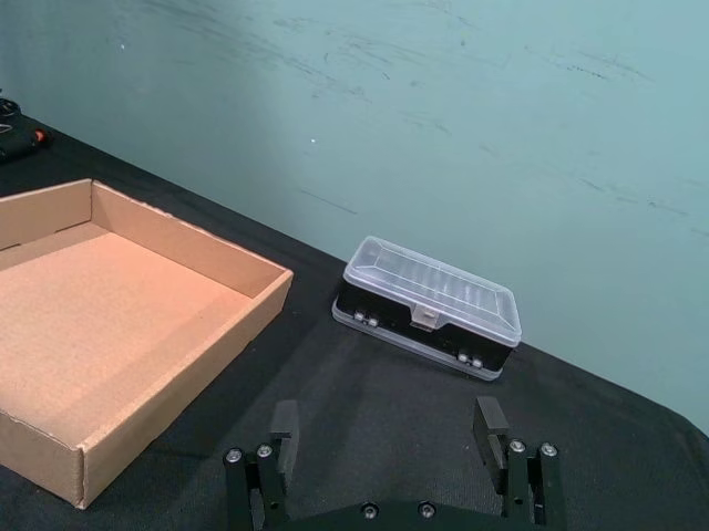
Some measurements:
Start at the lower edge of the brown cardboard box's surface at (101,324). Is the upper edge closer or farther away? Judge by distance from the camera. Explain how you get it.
Normal (right, down, forward): [0.31, -0.84, -0.44]
Result: farther away
